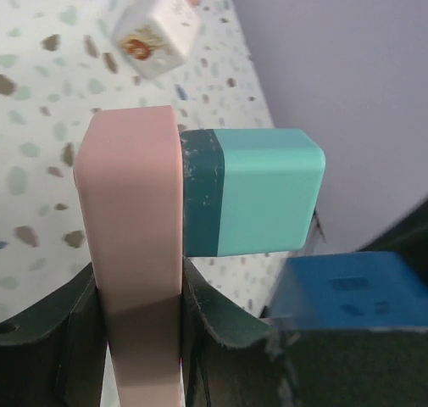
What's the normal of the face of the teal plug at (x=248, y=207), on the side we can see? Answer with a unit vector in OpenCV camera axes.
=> x=0.16, y=0.53, z=-0.83
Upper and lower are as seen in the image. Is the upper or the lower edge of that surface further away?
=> Lower.
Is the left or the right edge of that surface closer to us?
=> Left.
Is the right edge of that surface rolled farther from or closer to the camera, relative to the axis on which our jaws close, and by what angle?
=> Farther by 1 deg.
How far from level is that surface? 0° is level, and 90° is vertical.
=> 56 deg.
